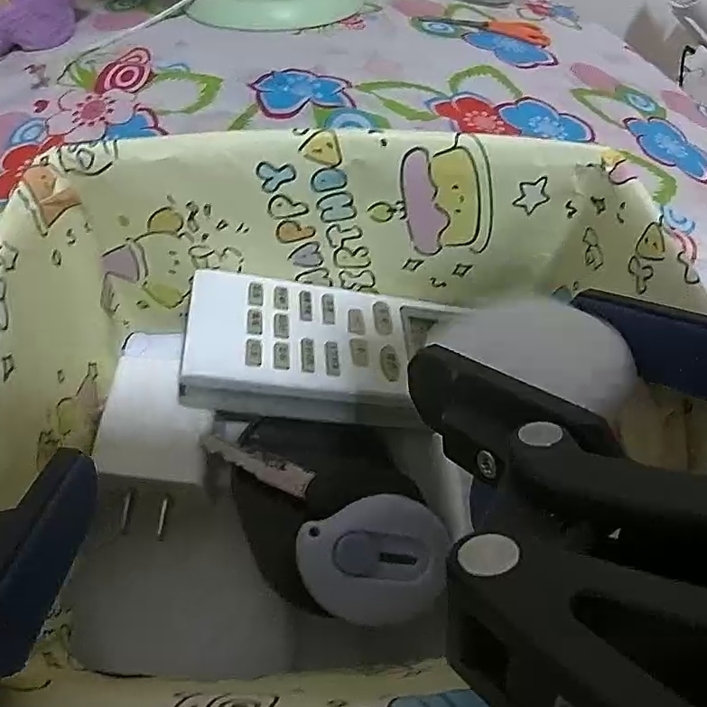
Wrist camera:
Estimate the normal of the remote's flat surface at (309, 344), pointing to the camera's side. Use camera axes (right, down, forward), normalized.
(0.32, -0.55, -0.77)
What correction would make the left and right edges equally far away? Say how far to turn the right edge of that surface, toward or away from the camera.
turn it toward the camera by 18°
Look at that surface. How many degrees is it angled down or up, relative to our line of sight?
up by 36°
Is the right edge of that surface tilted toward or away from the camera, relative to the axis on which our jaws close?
away
